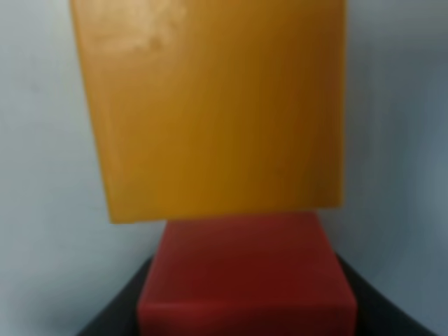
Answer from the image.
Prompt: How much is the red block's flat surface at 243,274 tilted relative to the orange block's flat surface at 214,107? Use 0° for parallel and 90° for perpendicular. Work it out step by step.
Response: Normal (right, down, forward): [-0.02, -0.86, -0.50]
Other normal: [0.03, 0.31, -0.95]
Result: 78°.

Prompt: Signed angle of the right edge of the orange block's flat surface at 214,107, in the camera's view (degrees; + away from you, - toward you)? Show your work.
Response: Normal (right, down, forward): [0.03, 0.31, -0.95]
Result: 1

